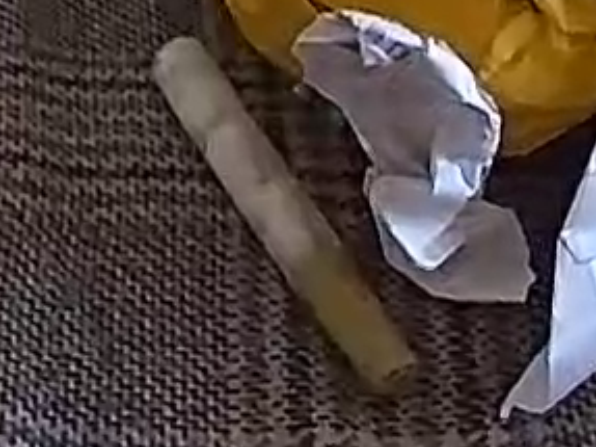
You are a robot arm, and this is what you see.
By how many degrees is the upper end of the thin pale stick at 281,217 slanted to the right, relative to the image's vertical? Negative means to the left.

-35

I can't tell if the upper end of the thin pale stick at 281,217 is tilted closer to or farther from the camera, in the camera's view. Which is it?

farther

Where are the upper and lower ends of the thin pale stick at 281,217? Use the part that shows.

163,43 and 401,389

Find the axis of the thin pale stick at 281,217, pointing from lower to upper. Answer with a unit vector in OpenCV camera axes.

[-0.47, -0.68, 0.56]

